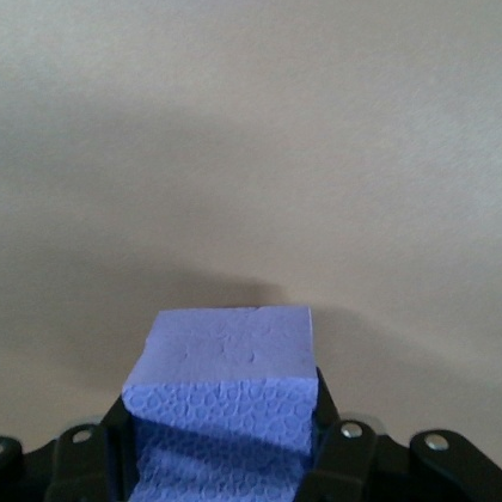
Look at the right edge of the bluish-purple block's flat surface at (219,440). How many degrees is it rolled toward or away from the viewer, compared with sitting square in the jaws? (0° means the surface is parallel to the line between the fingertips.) 0°.
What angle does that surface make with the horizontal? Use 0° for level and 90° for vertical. 6°.
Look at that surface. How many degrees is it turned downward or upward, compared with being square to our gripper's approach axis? 1° upward.
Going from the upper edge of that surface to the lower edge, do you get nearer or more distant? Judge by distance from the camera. More distant.
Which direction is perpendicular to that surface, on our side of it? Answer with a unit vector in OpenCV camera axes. x=0.00, y=0.17, z=-0.98
